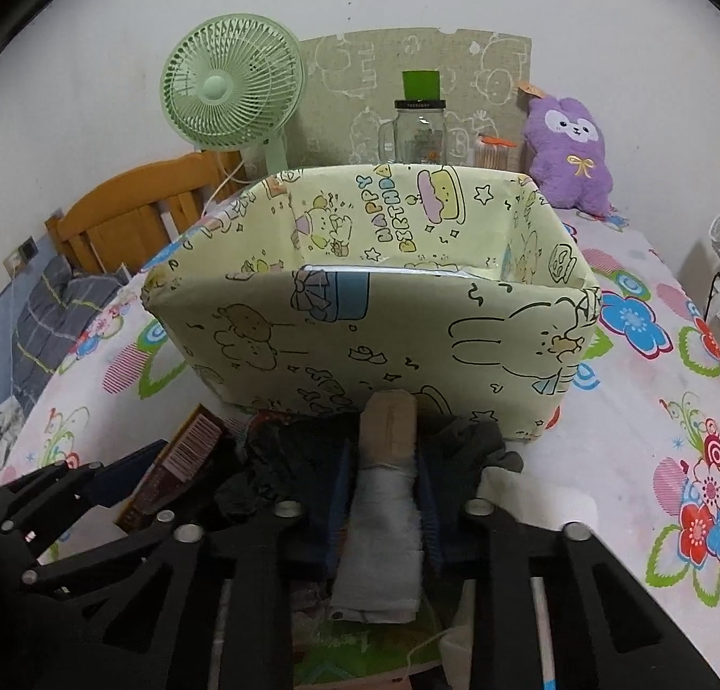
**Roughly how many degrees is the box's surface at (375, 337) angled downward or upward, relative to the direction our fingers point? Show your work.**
Normal (right, down, forward): x=-0.20, y=0.73, z=-0.65
Fingers: x=0.06, y=-0.20, z=0.98
Result: Down by 36°

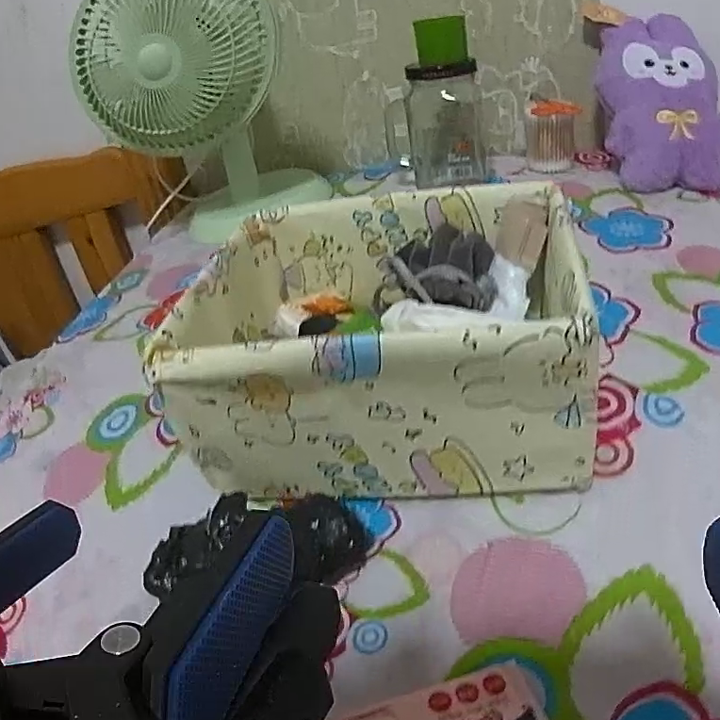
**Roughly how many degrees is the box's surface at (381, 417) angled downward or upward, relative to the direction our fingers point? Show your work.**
Normal (right, down, forward): x=-0.15, y=0.62, z=-0.77
Fingers: x=0.22, y=-0.25, z=0.94
Result: Down by 24°

